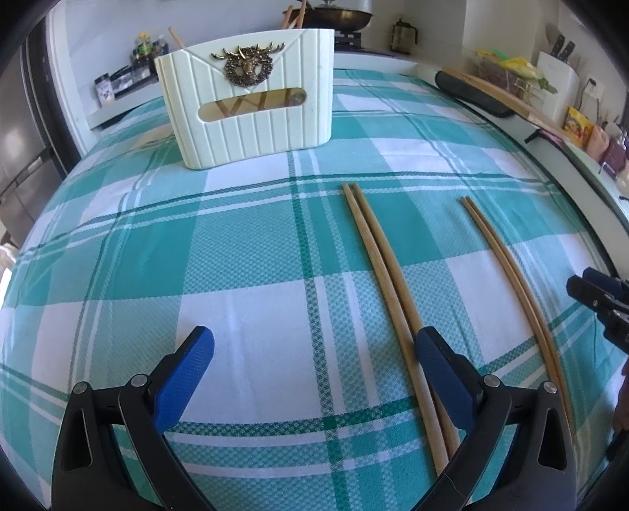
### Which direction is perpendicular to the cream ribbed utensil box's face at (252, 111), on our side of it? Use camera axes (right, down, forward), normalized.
x=0.27, y=0.77, z=-0.58

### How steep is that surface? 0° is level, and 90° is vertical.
90 degrees

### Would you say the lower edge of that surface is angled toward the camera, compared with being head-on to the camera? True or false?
False

